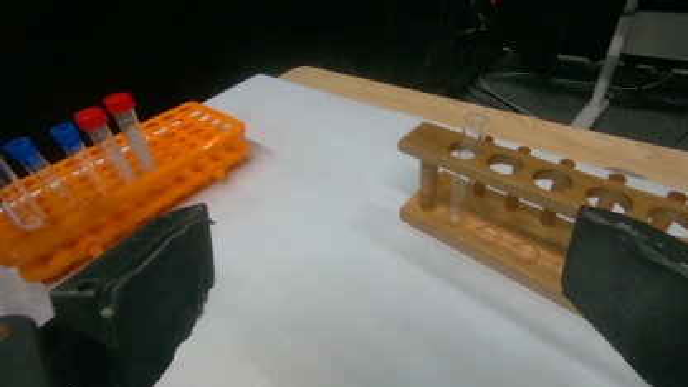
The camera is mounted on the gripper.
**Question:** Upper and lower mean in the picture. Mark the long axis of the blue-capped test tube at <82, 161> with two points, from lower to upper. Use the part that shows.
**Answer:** <102, 195> and <61, 124>

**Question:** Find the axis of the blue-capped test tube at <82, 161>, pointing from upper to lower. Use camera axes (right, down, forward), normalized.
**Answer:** (-0.16, 0.62, 0.77)

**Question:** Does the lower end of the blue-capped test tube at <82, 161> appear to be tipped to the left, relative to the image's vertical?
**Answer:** no

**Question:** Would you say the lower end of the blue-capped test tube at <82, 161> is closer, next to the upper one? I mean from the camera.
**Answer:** no

